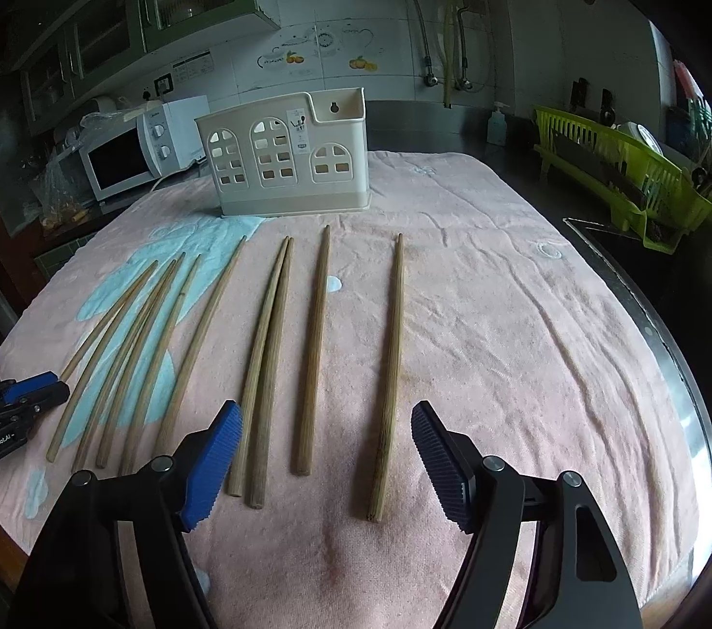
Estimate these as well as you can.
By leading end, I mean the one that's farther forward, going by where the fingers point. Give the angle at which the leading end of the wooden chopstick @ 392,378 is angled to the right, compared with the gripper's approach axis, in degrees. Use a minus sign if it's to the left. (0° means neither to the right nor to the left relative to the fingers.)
14
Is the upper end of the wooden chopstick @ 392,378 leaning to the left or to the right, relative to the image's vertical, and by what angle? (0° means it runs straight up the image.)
To the right by 5 degrees
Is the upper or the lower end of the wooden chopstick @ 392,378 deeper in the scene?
The upper end
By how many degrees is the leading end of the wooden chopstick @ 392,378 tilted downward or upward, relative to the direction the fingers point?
Upward by 32 degrees
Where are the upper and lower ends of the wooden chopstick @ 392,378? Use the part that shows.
399,233 and 373,521
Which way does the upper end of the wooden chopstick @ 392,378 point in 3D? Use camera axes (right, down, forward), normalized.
x=0.14, y=-0.68, z=0.72
